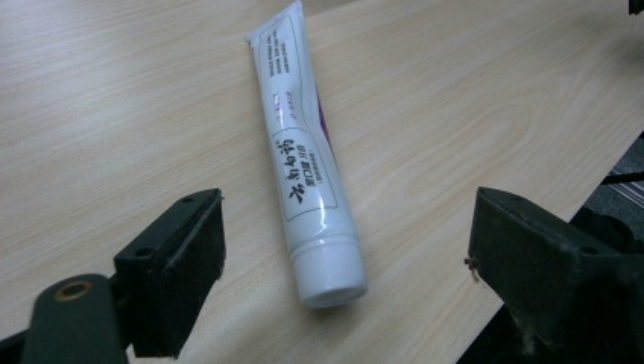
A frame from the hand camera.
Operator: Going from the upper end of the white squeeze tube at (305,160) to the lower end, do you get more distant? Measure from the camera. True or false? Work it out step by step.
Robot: Ends: lower (333,306); upper (274,5)
Axis, upper to lower (right, down, forward): (0.18, 0.81, -0.56)
Result: false
